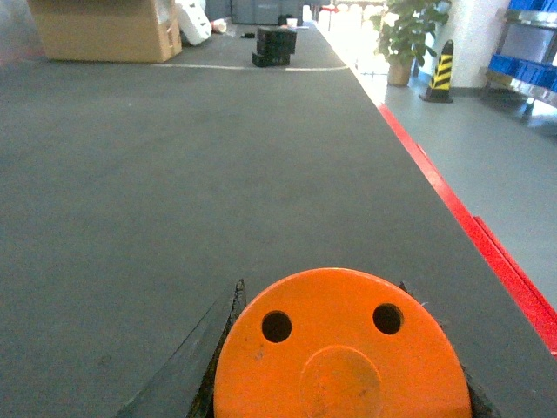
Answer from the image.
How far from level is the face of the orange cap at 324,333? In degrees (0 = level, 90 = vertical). 39°
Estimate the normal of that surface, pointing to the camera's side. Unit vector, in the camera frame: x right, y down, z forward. (-0.03, -0.32, -0.95)
